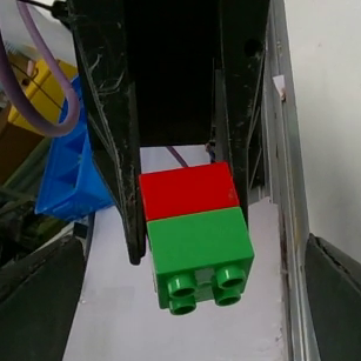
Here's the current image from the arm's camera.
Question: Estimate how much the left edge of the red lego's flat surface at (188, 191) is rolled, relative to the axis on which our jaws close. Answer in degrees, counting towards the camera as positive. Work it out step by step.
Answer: Normal (right, down, forward): [0.03, -0.50, -0.86]
Line between the fingertips: [1.00, 0.01, -0.07]
Result: 5

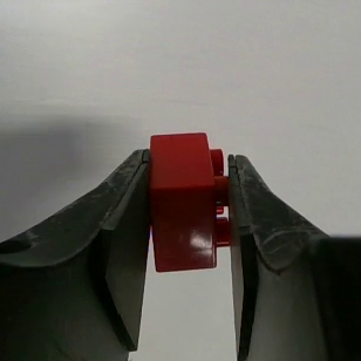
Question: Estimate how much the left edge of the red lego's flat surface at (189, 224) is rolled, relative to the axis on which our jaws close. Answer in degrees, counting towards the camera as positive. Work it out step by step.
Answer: Normal (right, down, forward): [0.06, 0.53, -0.85]
Line between the fingertips: [1.00, 0.01, -0.07]
Result: 7

